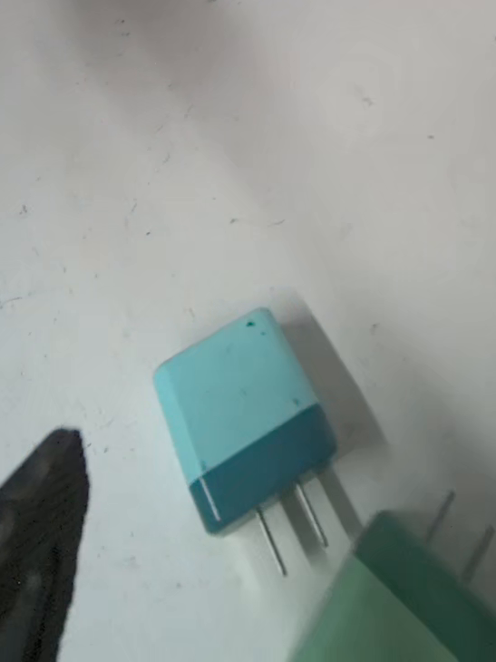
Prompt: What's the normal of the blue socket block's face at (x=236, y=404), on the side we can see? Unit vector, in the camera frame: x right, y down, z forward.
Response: (-0.10, -0.29, -0.95)

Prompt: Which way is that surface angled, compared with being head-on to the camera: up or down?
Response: Up.

